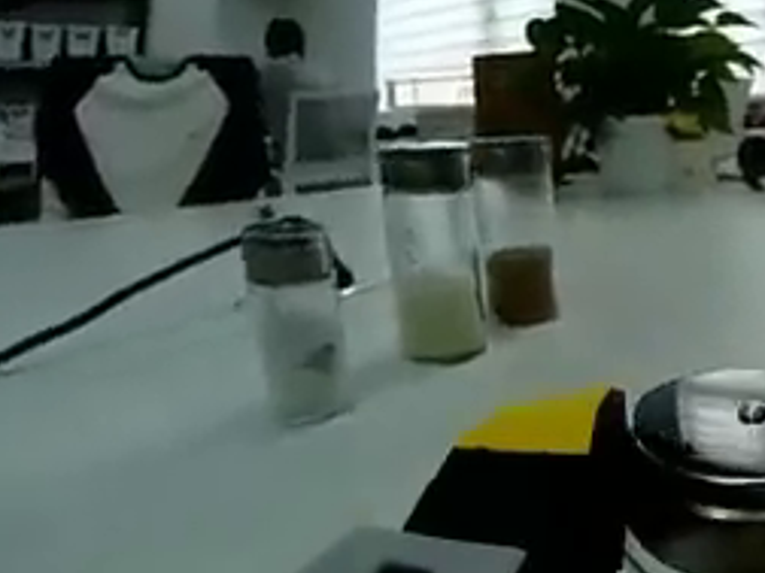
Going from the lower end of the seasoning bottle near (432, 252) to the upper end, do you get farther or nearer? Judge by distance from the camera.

nearer

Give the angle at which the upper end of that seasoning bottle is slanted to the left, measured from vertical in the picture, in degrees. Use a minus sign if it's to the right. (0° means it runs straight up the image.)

7

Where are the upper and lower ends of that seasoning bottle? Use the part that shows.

(423, 142) and (448, 360)

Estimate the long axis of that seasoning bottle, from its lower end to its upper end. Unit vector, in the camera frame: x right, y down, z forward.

x=-0.12, y=-0.96, z=-0.25

